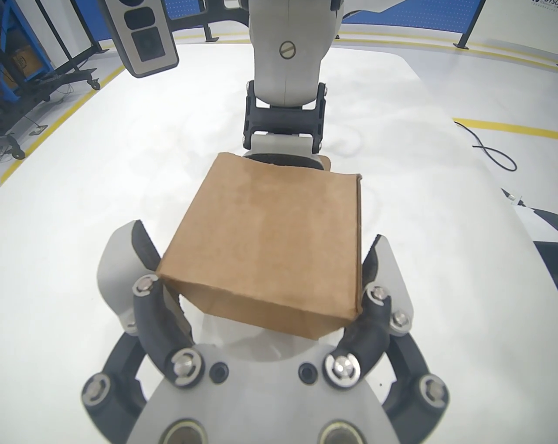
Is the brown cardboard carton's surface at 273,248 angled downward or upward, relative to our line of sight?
up

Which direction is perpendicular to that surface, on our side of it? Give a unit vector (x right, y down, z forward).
[0.08, -0.56, -0.82]

